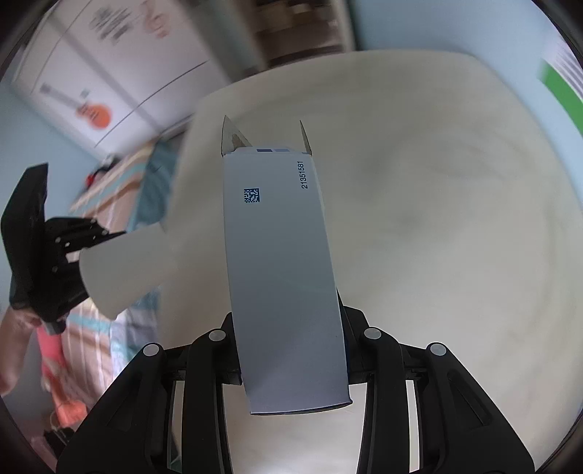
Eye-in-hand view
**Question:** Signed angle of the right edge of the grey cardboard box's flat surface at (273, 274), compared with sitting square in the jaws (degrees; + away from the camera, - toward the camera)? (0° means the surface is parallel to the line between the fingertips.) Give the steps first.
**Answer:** Normal (right, down, forward): (0.10, -0.36, -0.93)
Line between the fingertips: (1.00, 0.00, -0.01)
Result: 6

